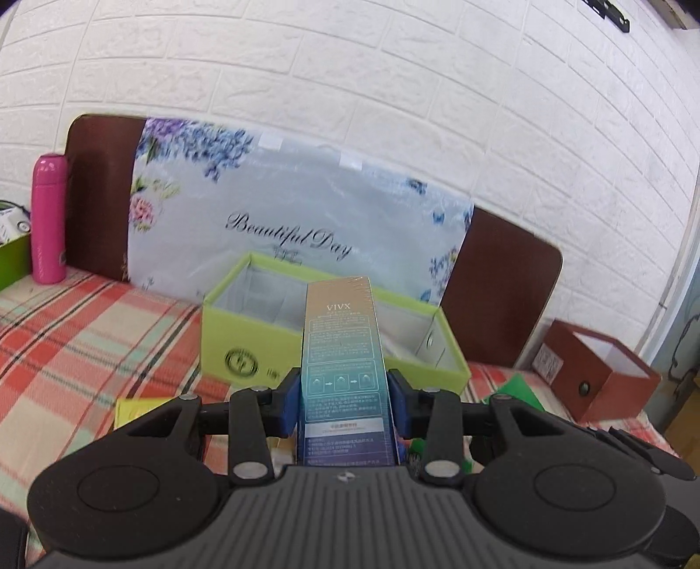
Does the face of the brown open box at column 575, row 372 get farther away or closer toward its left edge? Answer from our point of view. farther away
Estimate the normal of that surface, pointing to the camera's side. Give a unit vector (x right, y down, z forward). (-0.95, -0.22, -0.22)
